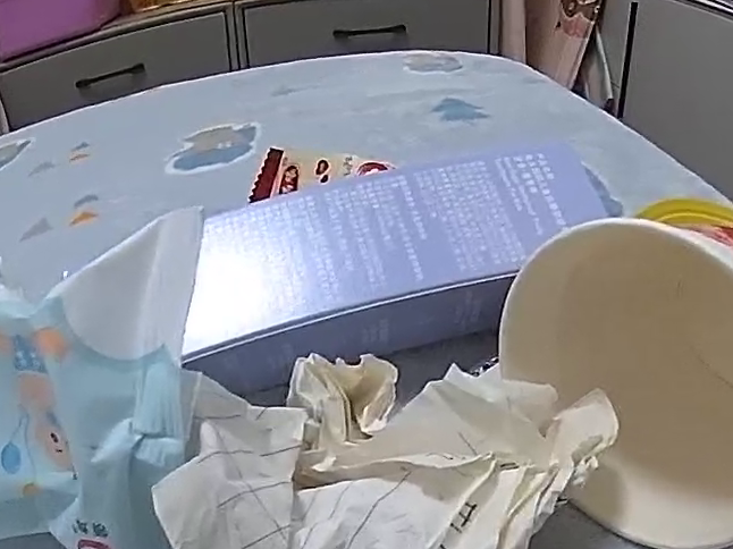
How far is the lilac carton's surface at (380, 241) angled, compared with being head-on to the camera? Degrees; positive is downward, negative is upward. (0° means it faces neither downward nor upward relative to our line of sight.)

-36

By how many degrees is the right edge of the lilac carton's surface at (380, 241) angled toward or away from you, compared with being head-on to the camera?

toward by 2°

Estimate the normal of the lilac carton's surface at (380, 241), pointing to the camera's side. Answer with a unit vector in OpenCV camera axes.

x=-0.04, y=-0.55, z=-0.84

